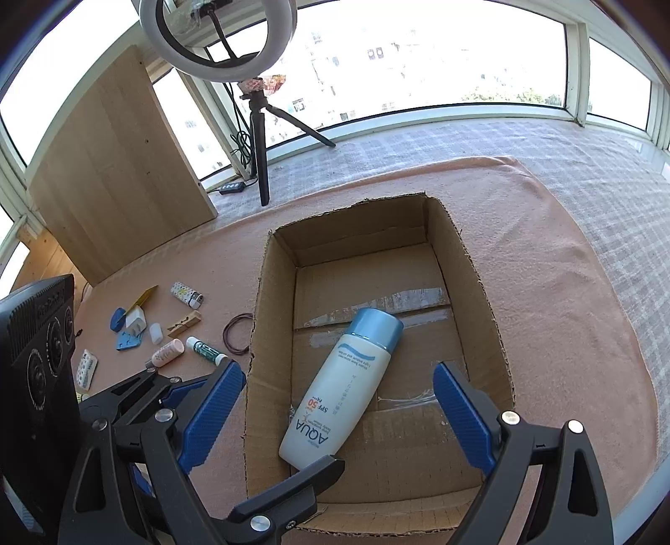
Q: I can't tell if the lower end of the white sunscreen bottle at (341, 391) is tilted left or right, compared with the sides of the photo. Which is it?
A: Left.
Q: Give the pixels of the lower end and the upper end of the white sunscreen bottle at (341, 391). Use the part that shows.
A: (293, 467) and (384, 311)
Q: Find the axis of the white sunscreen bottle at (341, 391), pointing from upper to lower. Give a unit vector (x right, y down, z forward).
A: x=-0.50, y=0.75, z=-0.43
